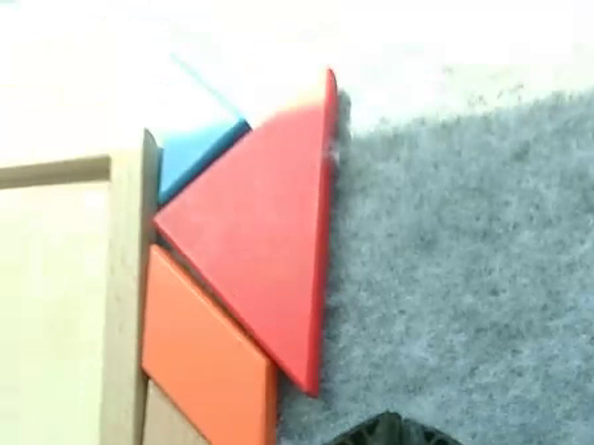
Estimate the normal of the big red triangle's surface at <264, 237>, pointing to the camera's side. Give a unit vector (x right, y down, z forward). (-0.30, -0.39, -0.87)
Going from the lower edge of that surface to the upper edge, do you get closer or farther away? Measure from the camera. Farther away.
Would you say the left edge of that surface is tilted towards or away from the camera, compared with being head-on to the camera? Away.
